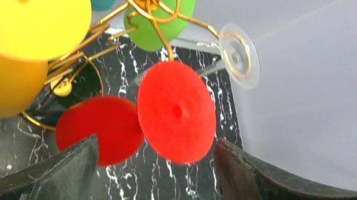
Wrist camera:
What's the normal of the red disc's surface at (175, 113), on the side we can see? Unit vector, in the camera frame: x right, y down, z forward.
x=0.66, y=-0.25, z=-0.71

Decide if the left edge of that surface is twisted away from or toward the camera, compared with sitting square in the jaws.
Toward the camera

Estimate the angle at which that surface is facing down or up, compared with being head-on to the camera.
Up by 16°

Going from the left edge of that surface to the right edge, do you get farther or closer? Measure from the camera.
Farther

